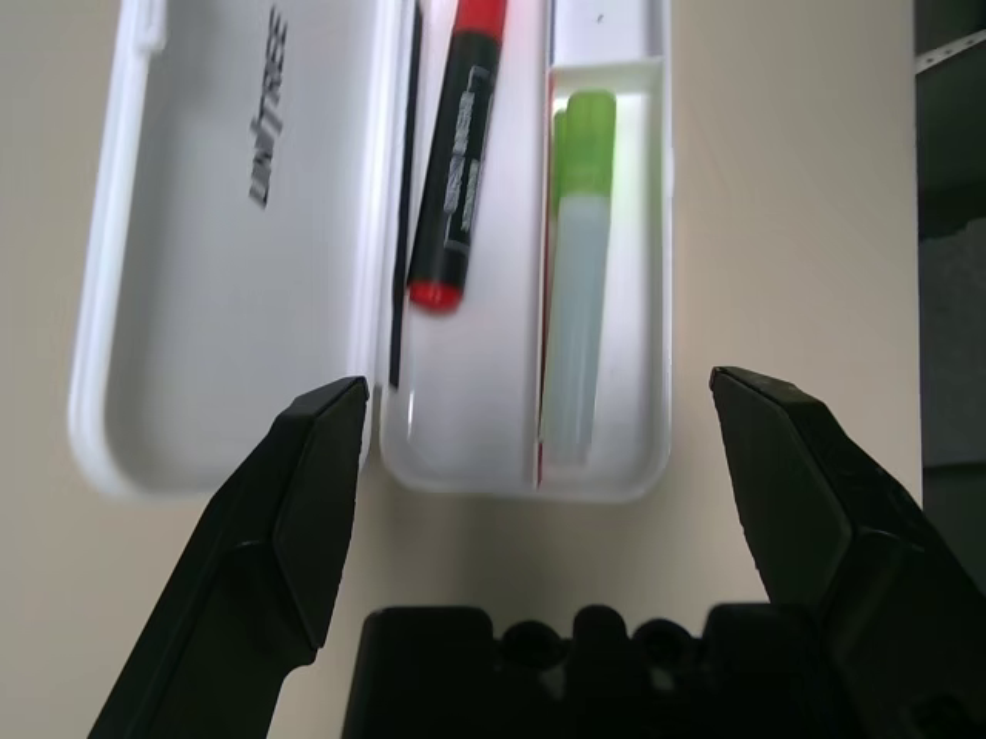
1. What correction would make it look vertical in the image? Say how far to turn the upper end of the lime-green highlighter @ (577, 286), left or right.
turn it 5 deg left
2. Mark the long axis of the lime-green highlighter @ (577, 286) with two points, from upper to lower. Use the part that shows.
(592, 91) and (562, 465)
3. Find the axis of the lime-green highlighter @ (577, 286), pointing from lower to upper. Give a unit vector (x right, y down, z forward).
[0.08, -1.00, 0.01]
